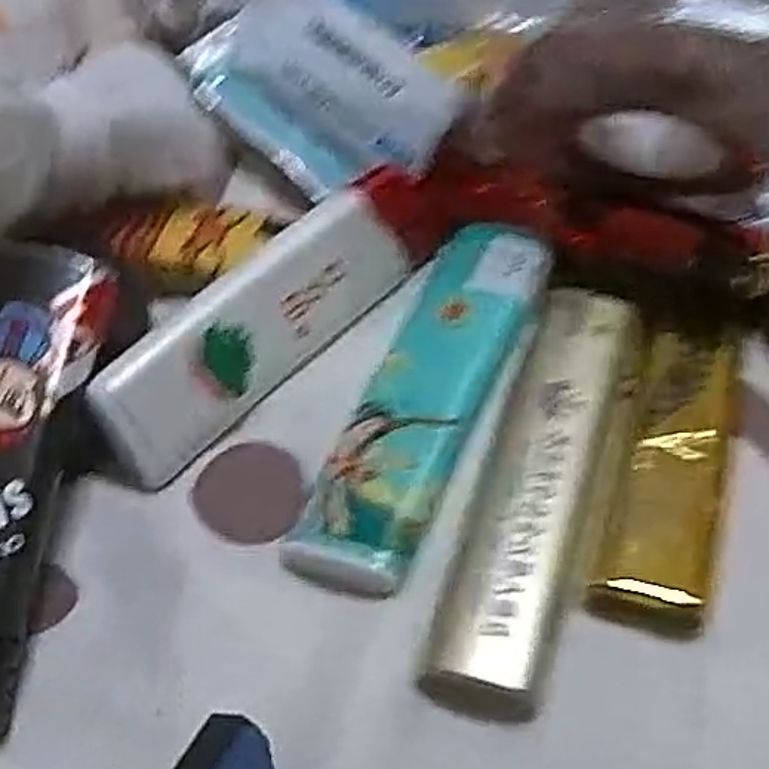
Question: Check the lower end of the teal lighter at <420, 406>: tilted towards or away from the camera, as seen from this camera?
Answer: towards

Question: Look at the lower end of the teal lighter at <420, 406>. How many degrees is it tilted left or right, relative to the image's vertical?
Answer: 25° left

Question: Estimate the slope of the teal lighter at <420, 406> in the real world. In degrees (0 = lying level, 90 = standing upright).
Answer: 0°

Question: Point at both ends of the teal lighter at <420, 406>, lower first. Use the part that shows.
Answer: <337, 592> and <508, 223>

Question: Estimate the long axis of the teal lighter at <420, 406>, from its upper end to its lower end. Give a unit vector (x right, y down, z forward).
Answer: x=-0.38, y=0.77, z=-0.52

